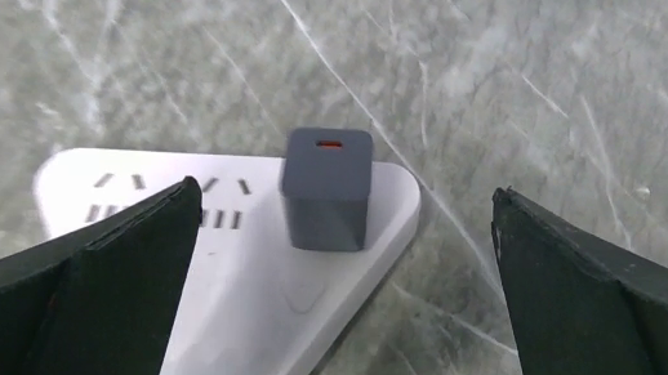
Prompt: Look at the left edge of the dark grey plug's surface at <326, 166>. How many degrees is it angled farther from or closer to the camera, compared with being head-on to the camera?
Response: farther by 2 degrees

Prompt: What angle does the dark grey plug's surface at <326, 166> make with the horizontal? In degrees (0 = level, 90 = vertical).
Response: 15 degrees

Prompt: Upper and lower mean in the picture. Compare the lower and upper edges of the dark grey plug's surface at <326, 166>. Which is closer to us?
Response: lower

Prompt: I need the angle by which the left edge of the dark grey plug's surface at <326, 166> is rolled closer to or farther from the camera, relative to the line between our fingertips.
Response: closer by 2 degrees

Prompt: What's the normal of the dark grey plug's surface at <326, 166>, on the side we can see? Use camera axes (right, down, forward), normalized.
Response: x=-0.02, y=-0.53, z=-0.85

